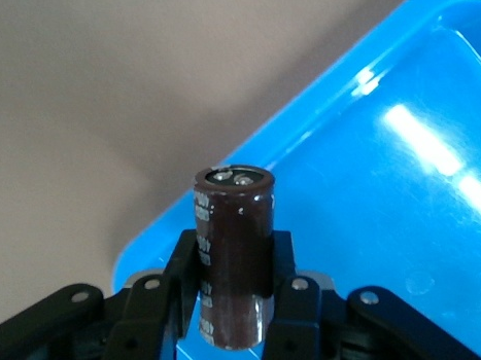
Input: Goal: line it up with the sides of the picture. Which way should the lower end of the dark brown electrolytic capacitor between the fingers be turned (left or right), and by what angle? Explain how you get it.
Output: Ends: lower x=233, y=349; upper x=236, y=165
Result: Turn it 1° right
